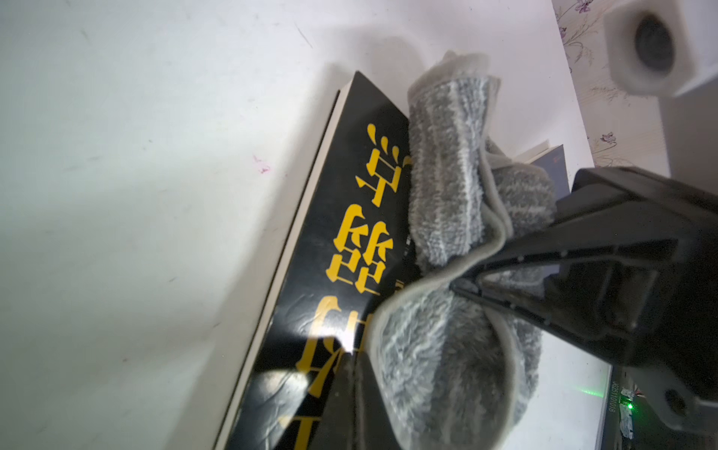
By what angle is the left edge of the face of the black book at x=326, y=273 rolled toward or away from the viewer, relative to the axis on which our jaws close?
toward by 33 degrees
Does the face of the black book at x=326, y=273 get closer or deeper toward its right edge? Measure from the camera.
deeper
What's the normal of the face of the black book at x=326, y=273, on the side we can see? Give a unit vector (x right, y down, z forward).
x=0.56, y=-0.07, z=-0.83
